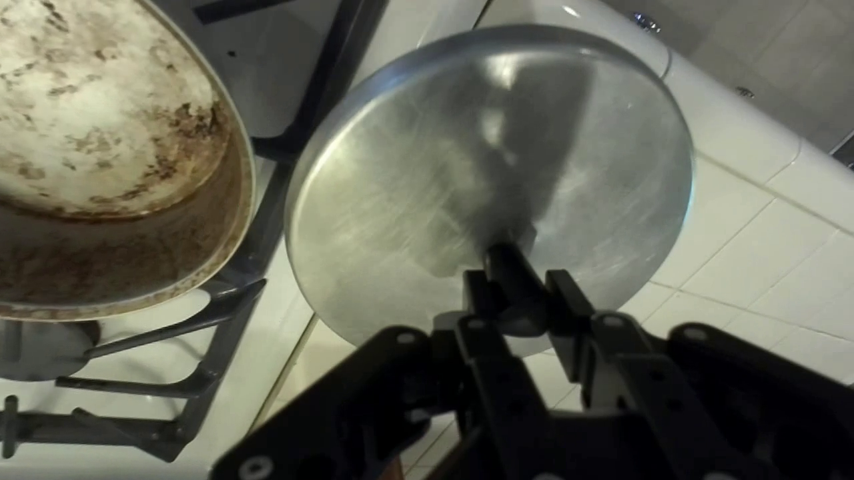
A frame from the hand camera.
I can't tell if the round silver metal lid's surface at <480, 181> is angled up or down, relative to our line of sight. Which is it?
down
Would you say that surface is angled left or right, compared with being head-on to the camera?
right
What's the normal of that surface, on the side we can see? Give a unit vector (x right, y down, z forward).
[0.10, 0.62, -0.78]
